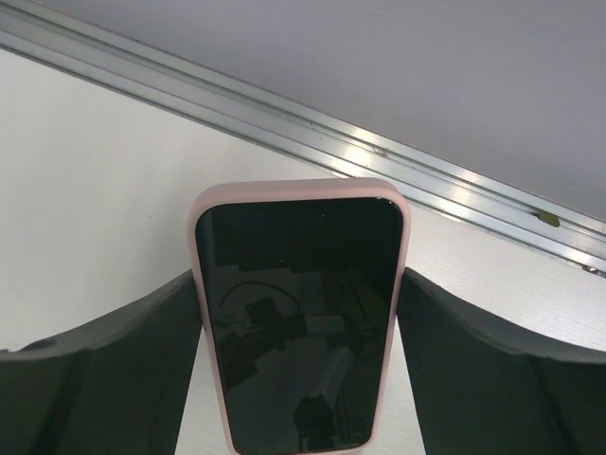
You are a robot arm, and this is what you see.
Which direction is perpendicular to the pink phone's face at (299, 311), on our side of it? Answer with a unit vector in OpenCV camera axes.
(0.08, 0.47, -0.88)

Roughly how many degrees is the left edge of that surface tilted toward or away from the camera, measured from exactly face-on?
Toward by 6 degrees

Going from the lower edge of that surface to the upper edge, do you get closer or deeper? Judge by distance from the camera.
Closer

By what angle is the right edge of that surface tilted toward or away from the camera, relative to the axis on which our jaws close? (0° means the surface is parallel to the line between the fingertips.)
Away by 5 degrees

